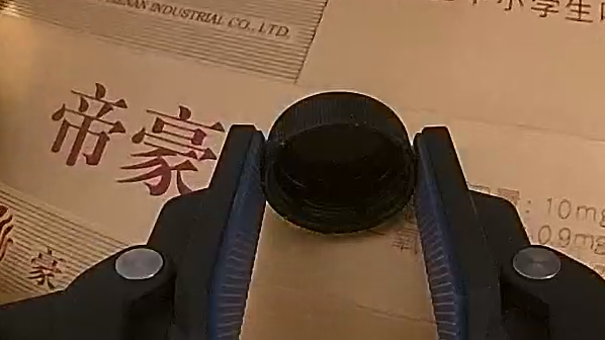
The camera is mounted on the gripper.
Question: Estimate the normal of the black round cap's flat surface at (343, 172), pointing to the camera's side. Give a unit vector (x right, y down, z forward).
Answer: (-0.07, 0.76, -0.64)

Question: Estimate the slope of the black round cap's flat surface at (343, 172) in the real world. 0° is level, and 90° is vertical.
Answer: 69°

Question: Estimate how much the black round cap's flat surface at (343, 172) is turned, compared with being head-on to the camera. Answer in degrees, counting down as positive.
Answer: 50

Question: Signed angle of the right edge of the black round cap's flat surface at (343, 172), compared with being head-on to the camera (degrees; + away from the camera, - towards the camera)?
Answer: -2

